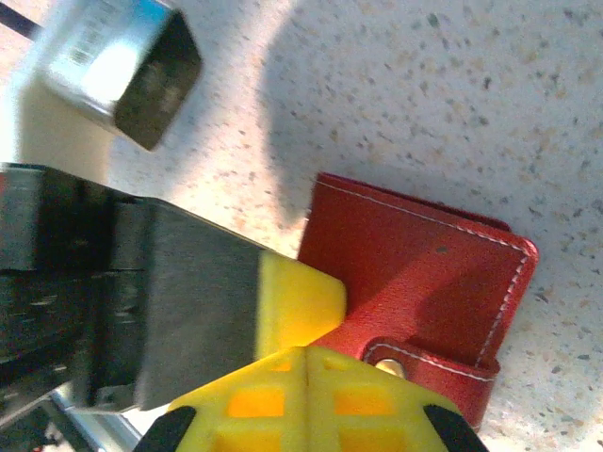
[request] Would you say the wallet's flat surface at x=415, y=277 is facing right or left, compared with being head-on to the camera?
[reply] Left
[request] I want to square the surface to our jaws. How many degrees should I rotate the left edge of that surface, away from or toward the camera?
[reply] Turn it toward the camera by 33°
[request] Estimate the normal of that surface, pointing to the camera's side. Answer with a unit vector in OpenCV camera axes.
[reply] [-0.56, -0.04, -0.83]
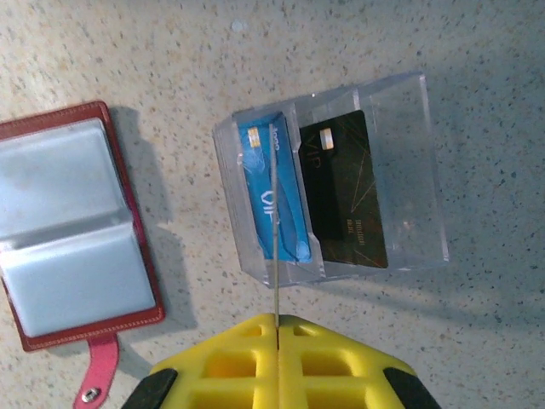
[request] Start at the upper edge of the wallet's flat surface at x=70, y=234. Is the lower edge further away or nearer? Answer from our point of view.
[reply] Further away
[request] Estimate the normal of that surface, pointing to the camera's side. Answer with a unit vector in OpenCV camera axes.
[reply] [0.03, 0.11, -0.99]
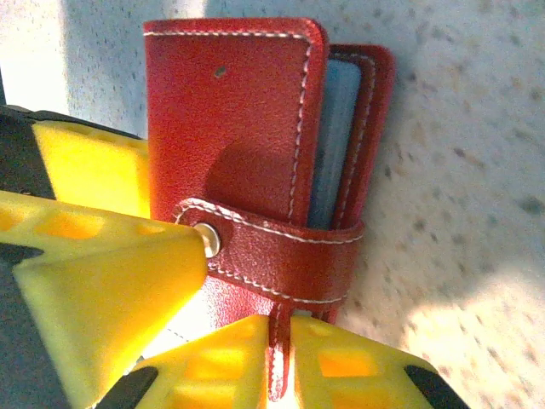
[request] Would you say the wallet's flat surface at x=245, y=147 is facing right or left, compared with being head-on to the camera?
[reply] Left
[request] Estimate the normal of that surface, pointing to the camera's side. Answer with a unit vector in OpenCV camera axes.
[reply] [-0.56, 0.18, -0.81]
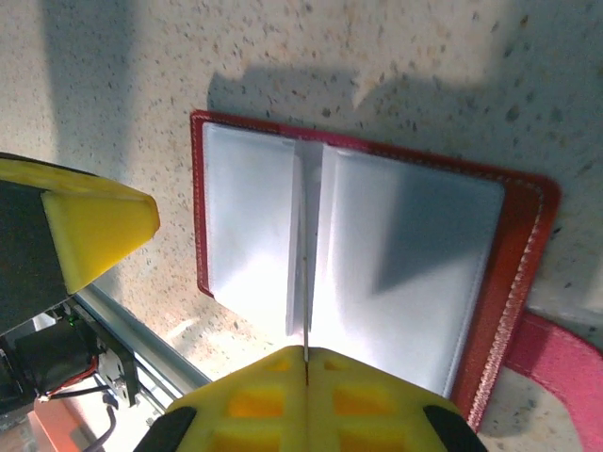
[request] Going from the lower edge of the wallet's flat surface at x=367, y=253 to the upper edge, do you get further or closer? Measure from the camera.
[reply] Closer
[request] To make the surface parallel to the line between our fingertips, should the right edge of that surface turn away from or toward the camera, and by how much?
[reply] Turn it away from the camera by 39°
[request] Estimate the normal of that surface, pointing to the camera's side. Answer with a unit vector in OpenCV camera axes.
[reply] [-0.63, 0.26, -0.73]
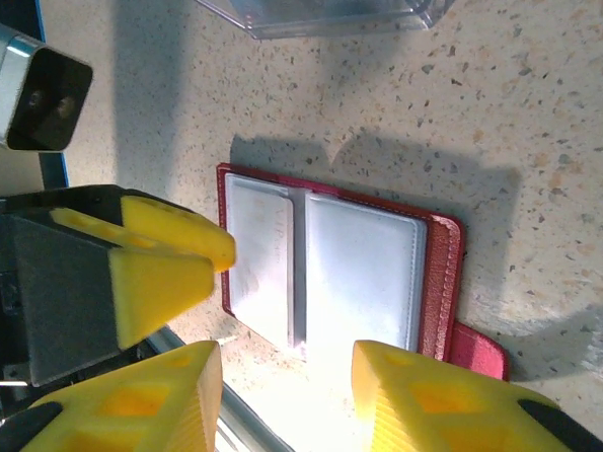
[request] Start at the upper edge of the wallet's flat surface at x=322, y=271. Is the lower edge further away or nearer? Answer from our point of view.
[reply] Further away
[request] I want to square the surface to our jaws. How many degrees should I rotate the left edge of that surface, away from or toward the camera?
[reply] Turn it toward the camera by 50°
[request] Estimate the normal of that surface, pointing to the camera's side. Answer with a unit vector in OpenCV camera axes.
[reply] [-0.73, 0.21, -0.65]
